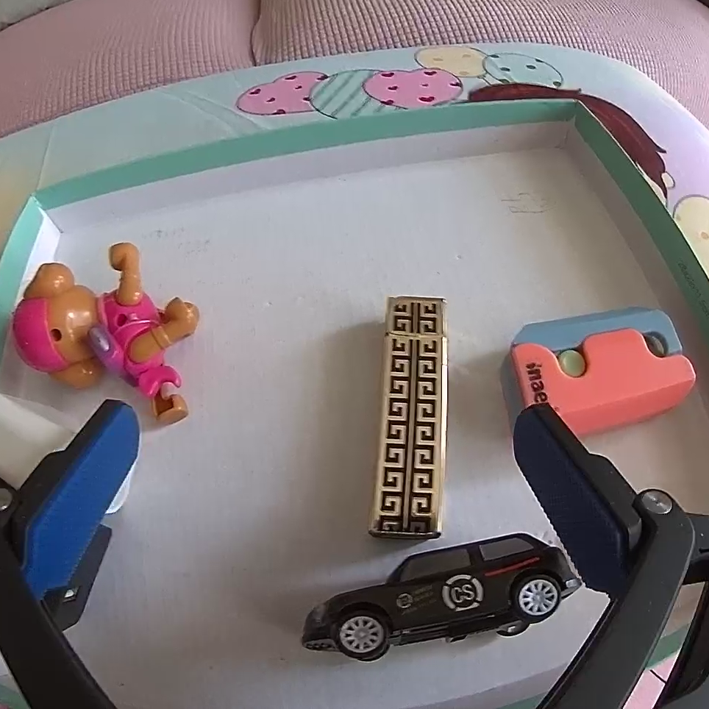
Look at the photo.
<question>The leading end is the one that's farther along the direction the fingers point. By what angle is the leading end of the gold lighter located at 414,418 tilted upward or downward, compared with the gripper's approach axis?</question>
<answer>upward by 40°</answer>
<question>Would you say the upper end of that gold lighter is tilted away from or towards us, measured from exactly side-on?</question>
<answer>away from us</answer>
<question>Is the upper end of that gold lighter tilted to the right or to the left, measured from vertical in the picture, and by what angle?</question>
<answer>to the right by 3°</answer>
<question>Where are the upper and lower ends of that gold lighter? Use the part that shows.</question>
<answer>417,296 and 406,539</answer>
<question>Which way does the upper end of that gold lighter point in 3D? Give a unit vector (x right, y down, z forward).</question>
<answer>x=0.08, y=-0.90, z=0.42</answer>
